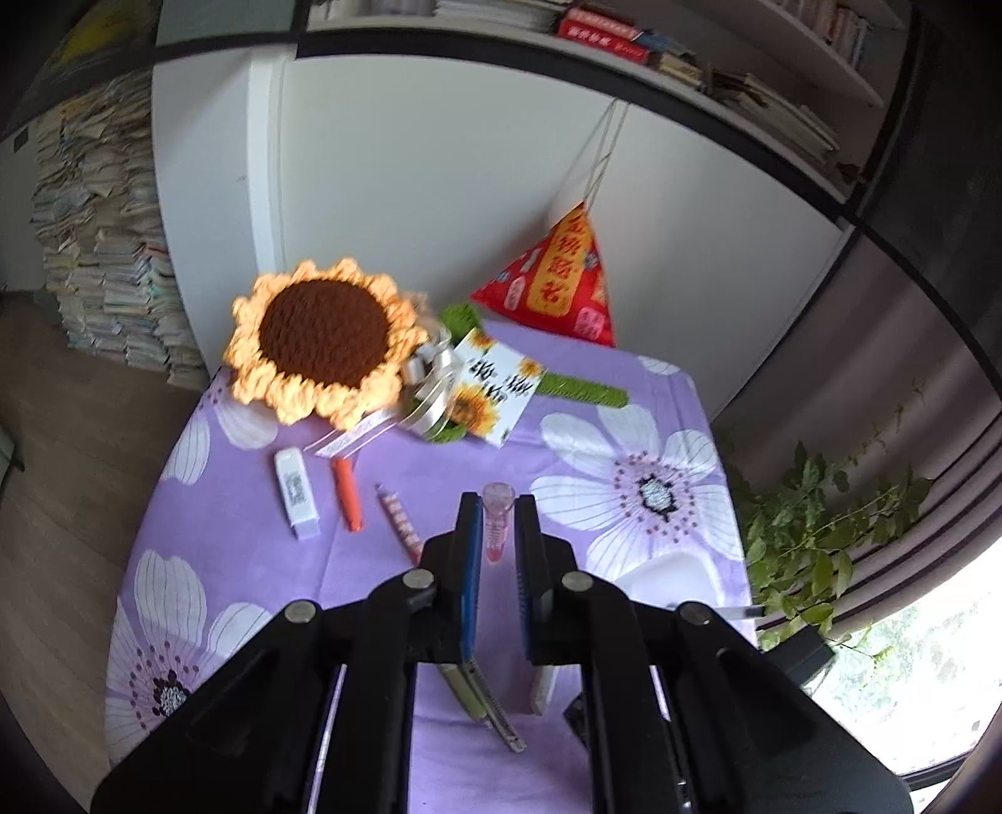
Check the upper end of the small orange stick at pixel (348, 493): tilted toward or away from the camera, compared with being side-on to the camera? away
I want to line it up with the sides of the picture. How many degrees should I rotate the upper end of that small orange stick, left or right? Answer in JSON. {"turn": "right", "degrees": 13}
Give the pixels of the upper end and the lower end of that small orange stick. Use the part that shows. (340, 455) and (357, 531)
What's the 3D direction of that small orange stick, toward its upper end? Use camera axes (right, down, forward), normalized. x=-0.38, y=-0.78, z=0.50
